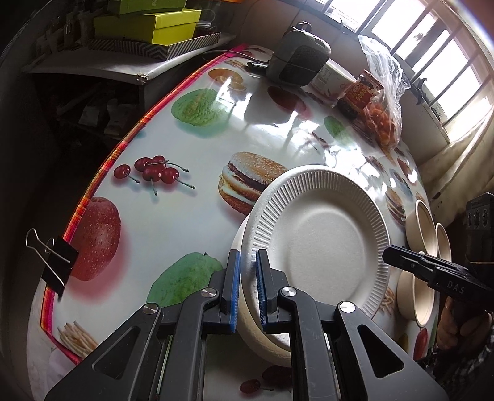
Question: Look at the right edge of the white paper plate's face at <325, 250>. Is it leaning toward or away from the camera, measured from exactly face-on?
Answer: away

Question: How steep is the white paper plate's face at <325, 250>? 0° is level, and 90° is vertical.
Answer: 7 deg

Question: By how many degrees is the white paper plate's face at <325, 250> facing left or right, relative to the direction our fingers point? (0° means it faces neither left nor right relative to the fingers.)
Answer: 17 deg right

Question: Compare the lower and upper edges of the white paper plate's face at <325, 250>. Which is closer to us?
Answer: lower

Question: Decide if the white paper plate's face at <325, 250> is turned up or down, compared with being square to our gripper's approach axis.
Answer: up

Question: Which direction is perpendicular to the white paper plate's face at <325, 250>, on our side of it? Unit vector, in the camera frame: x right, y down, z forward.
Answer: (0.27, -0.34, -0.90)

